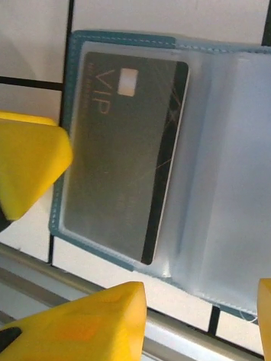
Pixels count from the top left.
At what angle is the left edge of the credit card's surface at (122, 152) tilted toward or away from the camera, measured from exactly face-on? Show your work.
Normal (right, down, forward): (-0.59, 0.07, -0.81)
Result: 38° away
